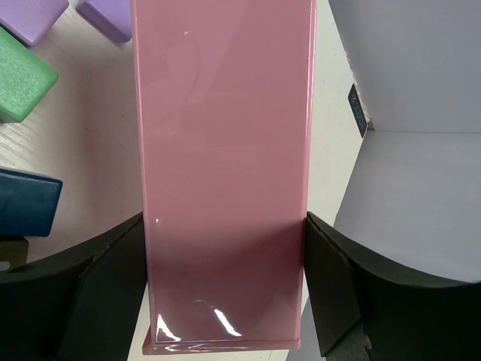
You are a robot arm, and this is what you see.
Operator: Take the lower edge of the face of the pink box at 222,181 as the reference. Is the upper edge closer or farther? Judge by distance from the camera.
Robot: Closer
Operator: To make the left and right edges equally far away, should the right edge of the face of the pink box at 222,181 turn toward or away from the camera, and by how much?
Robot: Turn it 1 deg toward the camera
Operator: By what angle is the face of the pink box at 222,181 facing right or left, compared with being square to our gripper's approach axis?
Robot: 6 deg right
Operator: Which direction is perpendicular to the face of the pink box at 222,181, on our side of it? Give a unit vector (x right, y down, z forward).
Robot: (0.08, 0.18, -0.98)
